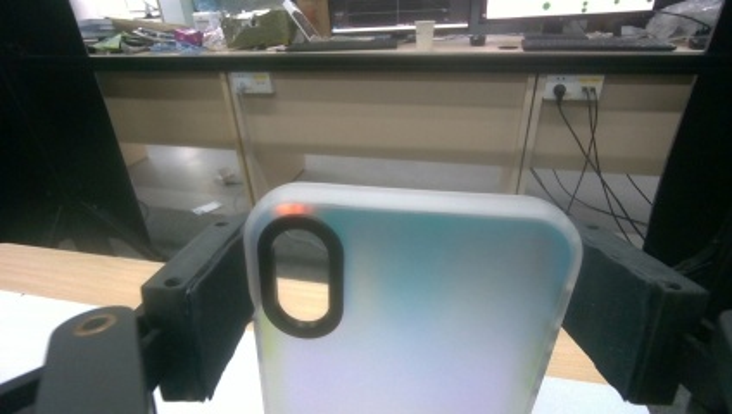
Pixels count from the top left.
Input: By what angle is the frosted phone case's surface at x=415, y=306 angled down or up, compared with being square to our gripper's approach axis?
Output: Down by 3°.
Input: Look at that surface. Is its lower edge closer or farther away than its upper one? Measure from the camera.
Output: Farther away.
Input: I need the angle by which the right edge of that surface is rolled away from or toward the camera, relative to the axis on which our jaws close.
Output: Toward by 3°.
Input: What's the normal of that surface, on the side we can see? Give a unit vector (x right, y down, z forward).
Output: [-0.04, 0.36, -0.93]
